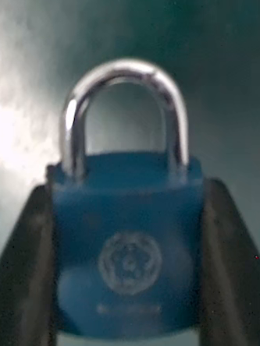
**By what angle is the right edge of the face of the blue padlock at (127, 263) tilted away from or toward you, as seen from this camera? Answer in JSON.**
{"direction": "away", "degrees": 4}

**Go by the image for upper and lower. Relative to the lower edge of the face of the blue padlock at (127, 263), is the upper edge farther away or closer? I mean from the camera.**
Closer.

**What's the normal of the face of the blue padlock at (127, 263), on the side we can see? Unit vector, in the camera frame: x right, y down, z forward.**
[0.07, 0.32, -0.94]

